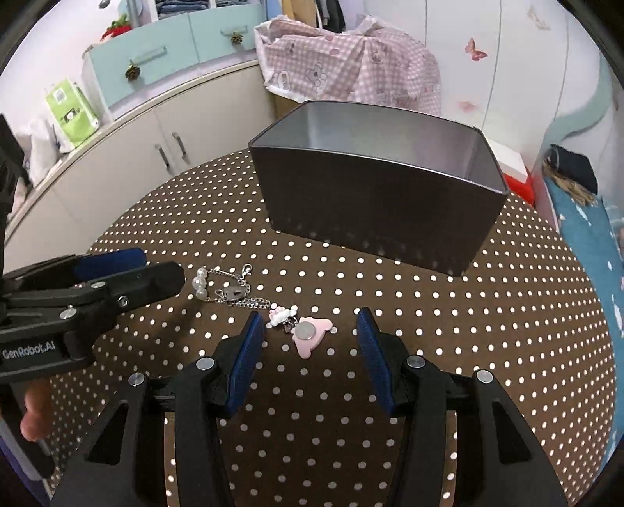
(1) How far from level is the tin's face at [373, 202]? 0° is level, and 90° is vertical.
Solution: 89 degrees
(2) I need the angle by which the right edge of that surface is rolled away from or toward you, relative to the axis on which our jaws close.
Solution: Toward me by 22 degrees
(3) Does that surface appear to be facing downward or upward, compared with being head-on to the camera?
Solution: Downward
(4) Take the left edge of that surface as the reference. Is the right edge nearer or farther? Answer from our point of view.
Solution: Nearer
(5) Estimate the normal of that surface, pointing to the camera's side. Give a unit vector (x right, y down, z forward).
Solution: [-0.37, 0.75, -0.55]
